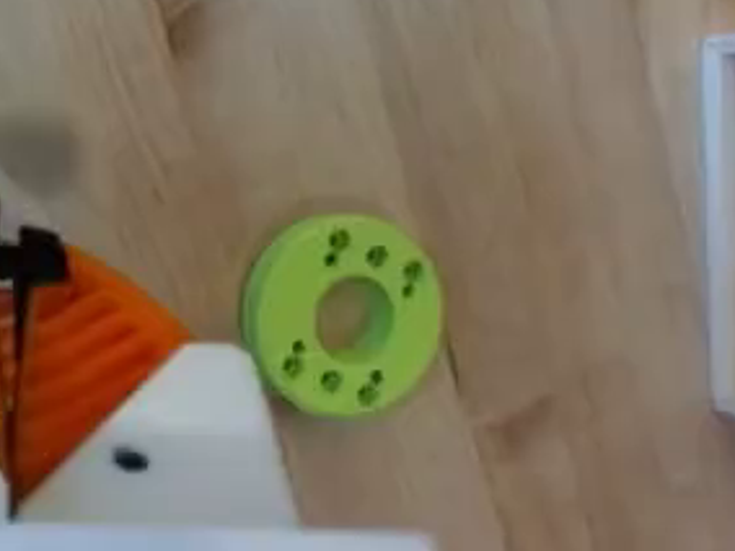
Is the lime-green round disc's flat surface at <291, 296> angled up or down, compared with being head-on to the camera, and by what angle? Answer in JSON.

{"direction": "down", "degrees": 10}

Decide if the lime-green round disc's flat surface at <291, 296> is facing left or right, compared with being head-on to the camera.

Right

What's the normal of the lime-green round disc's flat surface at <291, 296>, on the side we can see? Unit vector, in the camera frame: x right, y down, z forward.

[0.52, 0.13, -0.84]

